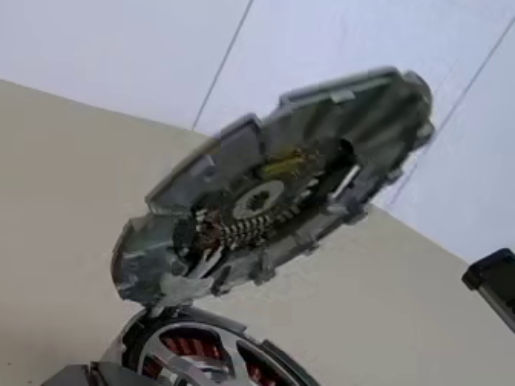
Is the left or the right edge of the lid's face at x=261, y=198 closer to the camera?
The left edge.
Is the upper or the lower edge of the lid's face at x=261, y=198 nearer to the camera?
The upper edge.
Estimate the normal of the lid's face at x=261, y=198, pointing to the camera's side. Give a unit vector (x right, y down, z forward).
(0.46, 0.73, -0.51)
